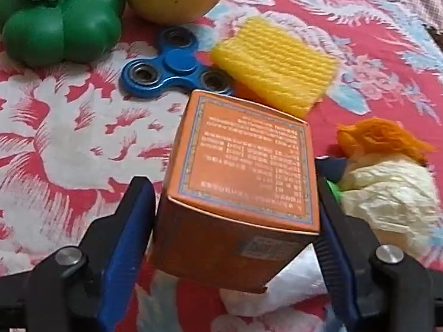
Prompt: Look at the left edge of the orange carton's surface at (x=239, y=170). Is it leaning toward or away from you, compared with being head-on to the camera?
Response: Toward

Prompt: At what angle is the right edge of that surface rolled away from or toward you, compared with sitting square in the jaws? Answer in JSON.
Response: {"direction": "away", "degrees": 15}

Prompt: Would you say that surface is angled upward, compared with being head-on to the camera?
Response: Yes

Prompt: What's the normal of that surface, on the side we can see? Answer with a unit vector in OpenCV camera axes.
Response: (0.24, -0.55, -0.80)

